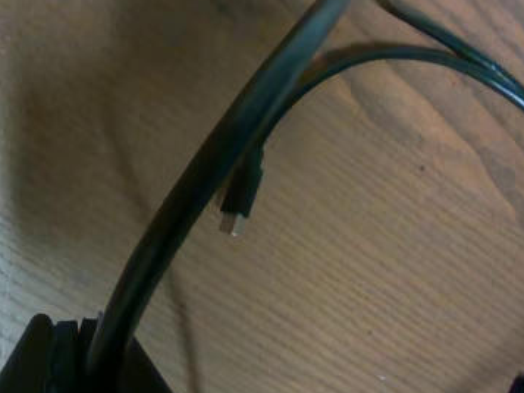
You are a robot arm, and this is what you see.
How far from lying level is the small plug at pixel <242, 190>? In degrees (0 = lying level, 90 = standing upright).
0°

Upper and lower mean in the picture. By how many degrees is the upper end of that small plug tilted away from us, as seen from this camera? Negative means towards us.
1

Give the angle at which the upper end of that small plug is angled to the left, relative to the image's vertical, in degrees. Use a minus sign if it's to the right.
-19

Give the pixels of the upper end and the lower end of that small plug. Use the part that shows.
<257, 146> and <227, 233>

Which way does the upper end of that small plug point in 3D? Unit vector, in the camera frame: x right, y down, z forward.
(0.32, -0.95, 0.01)

